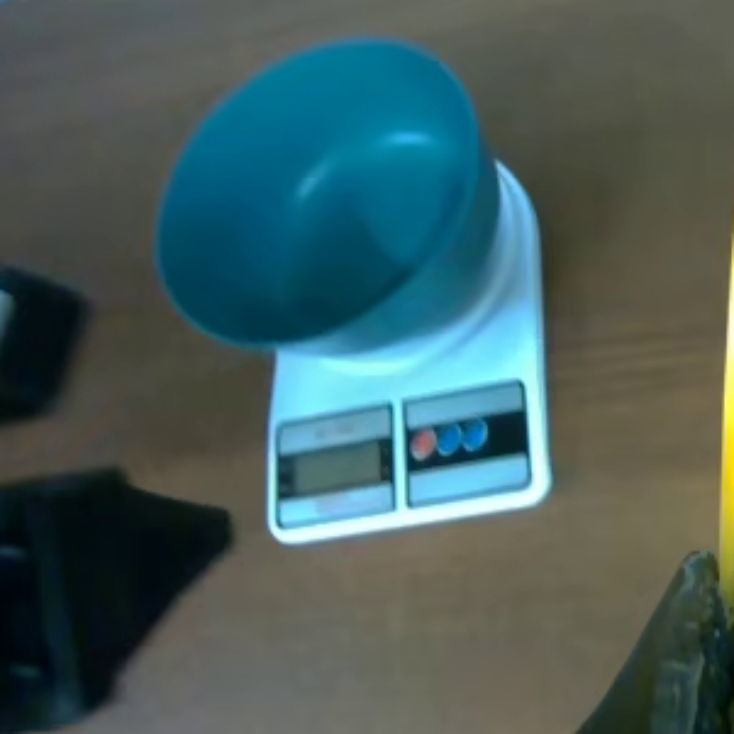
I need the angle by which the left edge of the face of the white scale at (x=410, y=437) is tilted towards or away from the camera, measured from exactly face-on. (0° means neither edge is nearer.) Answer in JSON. {"direction": "away", "degrees": 31}
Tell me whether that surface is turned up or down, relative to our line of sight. up
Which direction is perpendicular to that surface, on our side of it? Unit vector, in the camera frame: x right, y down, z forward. (-0.55, -0.20, -0.81)
